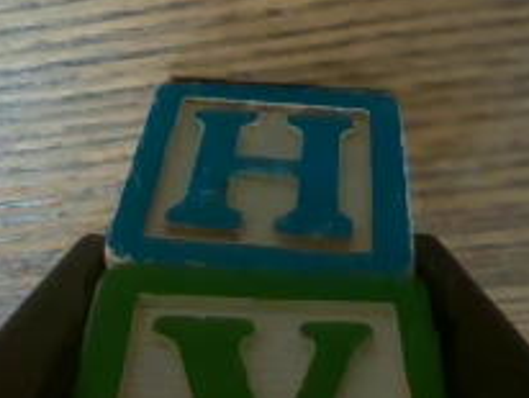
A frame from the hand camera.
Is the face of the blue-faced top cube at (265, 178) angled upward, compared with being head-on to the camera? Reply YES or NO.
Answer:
YES
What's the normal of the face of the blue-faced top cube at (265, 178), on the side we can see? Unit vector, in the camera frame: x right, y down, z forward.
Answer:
(0.01, -0.76, -0.65)
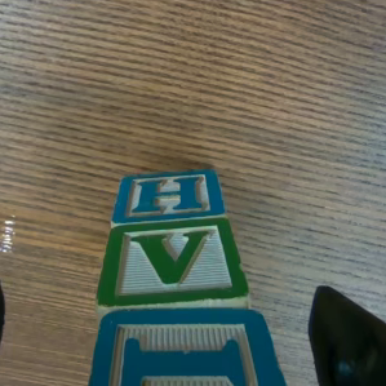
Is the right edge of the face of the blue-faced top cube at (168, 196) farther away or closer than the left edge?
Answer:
closer
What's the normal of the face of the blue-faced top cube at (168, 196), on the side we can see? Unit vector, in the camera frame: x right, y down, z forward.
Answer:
(-0.11, -0.87, -0.47)
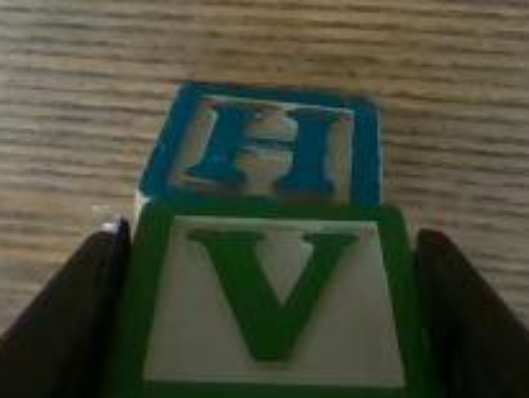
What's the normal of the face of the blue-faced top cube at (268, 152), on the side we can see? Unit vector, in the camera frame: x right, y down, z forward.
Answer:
(0.07, -0.82, -0.57)
